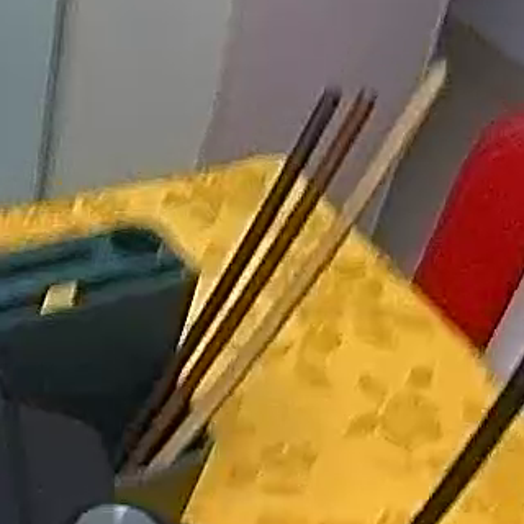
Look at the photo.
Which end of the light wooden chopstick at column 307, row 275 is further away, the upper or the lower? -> lower
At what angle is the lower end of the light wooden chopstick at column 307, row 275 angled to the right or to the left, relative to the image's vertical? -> left by 36°
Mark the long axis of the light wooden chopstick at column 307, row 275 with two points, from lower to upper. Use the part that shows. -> column 152, row 474 and column 446, row 65
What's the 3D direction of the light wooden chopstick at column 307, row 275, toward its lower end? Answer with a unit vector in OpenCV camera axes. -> x=-0.57, y=0.79, z=0.22
